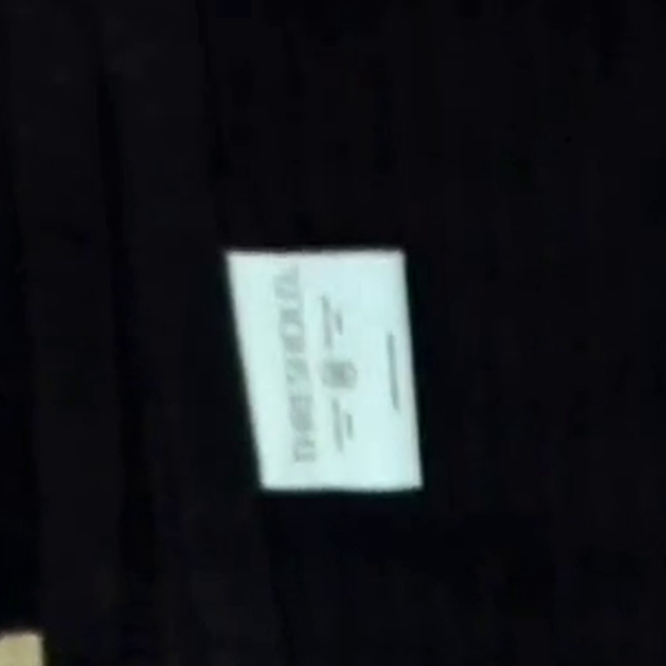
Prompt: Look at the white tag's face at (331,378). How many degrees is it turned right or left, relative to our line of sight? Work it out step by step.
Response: Normal (right, down, forward): (-0.24, 0.23, -0.94)
Result: Left by 15 deg

